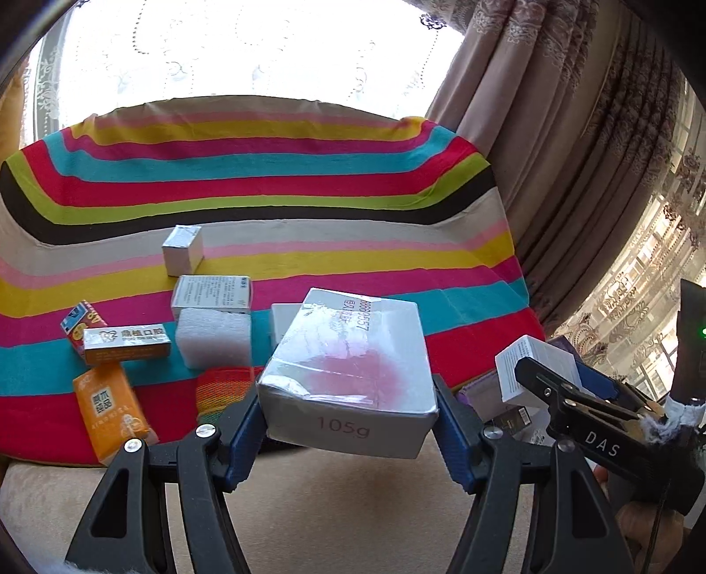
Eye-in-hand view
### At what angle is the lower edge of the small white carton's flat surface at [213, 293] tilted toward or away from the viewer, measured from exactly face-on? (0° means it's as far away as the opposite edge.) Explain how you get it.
Normal (right, down, forward): x=0.23, y=-0.72, z=-0.65
Result: Toward the viewer by 45°.

